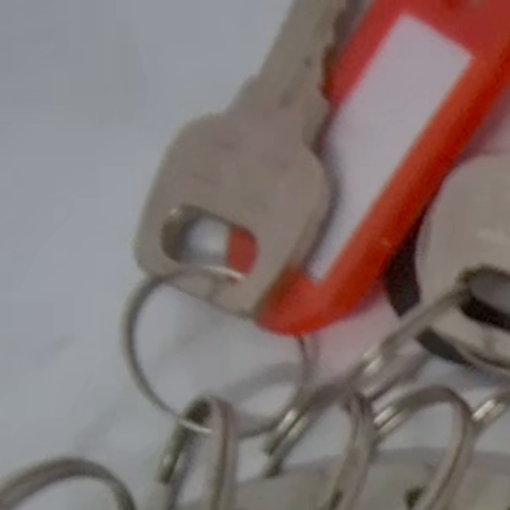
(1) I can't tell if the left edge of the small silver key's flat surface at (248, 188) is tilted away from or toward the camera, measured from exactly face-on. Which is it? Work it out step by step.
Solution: Normal (right, down, forward): (-0.55, -0.45, -0.71)
Result: Away
